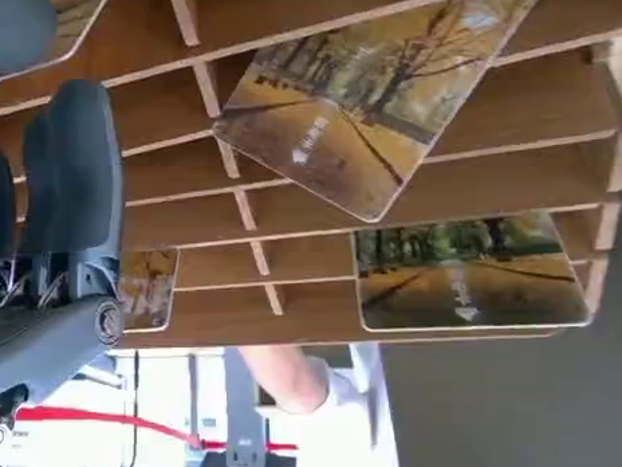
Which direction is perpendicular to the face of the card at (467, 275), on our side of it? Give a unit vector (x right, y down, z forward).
(-0.10, -0.62, -0.78)

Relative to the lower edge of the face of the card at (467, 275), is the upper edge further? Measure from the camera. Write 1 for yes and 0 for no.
1

